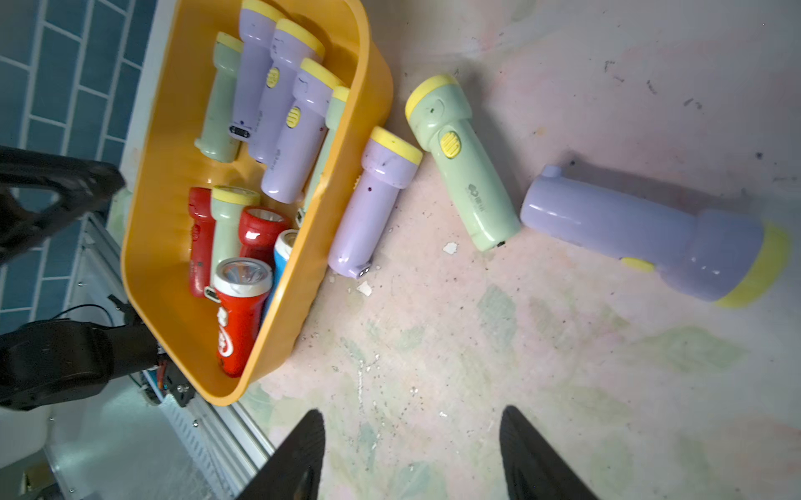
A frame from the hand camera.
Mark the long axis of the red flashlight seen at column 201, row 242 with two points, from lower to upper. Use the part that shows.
column 200, row 296 and column 202, row 187
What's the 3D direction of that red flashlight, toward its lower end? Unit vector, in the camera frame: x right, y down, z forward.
(-0.17, 0.96, 0.20)
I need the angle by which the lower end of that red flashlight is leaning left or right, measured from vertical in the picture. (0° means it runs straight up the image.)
Left by 1 degree.
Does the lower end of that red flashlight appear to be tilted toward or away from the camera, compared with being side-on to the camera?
Away from the camera.
